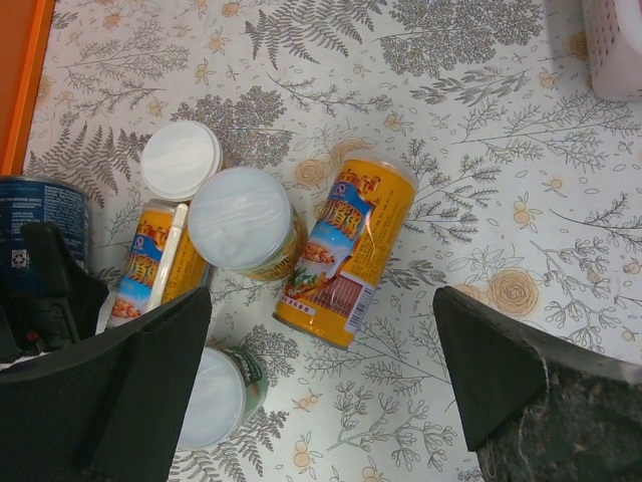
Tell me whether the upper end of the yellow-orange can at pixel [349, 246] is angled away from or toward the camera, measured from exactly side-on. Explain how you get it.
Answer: Ends: upper [388, 157]; lower [310, 335]
Axis, lower to upper (right, down, forward): (0.41, -0.90, 0.14)
Result: away
